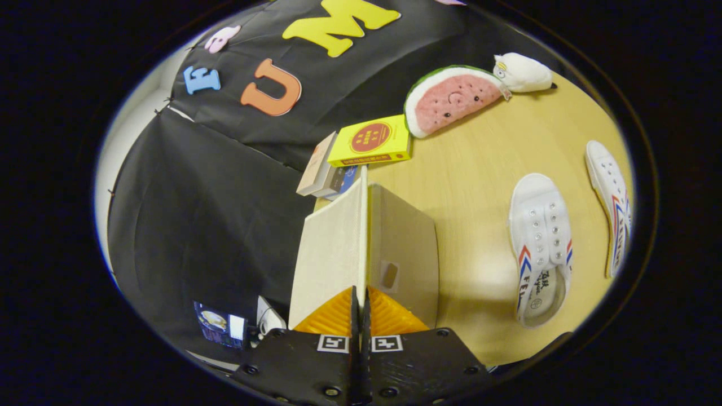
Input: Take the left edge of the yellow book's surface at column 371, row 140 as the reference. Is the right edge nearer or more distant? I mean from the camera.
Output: nearer
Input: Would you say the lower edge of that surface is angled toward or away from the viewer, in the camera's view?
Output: toward the viewer
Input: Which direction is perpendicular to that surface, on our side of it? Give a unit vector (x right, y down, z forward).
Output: [-0.52, -0.32, -0.79]
